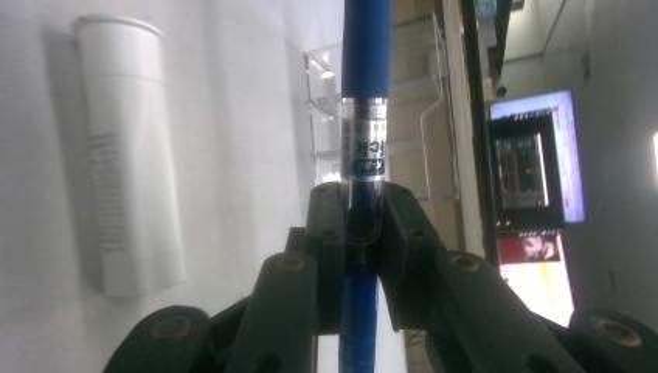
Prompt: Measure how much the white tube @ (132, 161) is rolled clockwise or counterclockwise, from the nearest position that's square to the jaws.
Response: counterclockwise by 3 degrees

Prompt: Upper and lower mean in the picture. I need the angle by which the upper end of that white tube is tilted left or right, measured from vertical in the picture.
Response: left by 5 degrees

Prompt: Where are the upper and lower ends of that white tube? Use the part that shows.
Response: (120, 17) and (143, 295)

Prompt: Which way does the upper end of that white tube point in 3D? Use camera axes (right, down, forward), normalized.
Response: [-0.04, -1.00, -0.07]

